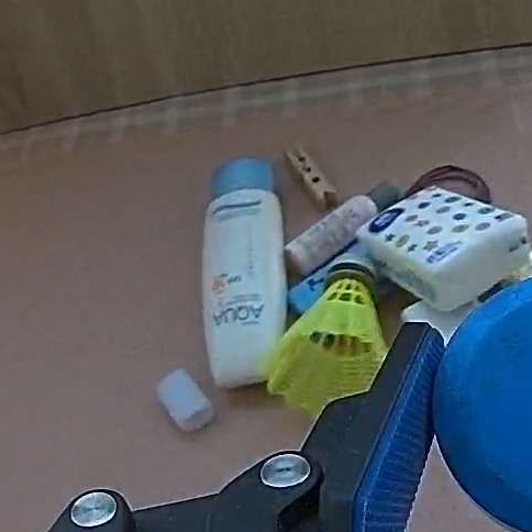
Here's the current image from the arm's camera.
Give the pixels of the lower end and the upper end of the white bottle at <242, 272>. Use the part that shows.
<238, 388> and <252, 157>
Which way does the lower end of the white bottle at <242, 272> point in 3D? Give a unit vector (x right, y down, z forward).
(-0.04, 0.81, -0.59)
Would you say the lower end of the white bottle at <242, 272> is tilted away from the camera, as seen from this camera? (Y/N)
N
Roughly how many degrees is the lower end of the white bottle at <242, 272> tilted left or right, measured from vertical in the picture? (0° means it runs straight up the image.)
3 degrees left
